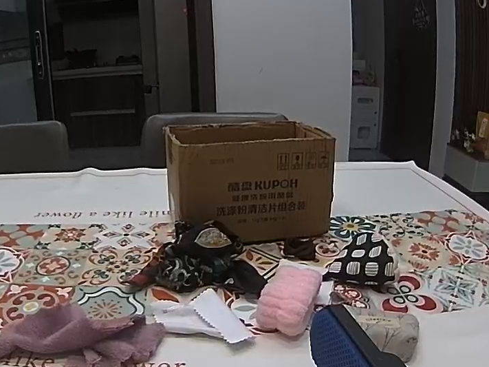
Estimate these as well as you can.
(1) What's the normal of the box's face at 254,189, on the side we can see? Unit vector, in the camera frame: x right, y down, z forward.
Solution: [0.26, 0.32, -0.91]
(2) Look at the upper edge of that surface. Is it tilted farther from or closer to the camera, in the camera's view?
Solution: closer to the camera
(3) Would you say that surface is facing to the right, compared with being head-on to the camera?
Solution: yes
